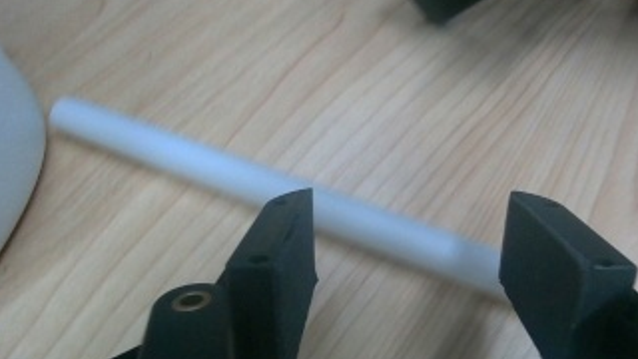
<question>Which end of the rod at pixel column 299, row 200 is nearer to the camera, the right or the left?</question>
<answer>right</answer>
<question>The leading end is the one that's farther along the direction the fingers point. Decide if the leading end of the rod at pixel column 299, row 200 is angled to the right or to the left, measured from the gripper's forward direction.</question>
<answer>left</answer>
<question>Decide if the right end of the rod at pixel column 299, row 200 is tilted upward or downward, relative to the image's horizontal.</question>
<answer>down</answer>
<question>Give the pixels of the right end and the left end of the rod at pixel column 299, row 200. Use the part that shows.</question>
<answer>column 510, row 276 and column 51, row 110</answer>
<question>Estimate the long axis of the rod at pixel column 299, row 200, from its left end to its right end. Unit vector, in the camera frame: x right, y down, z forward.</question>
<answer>(0.90, 0.31, -0.29)</answer>
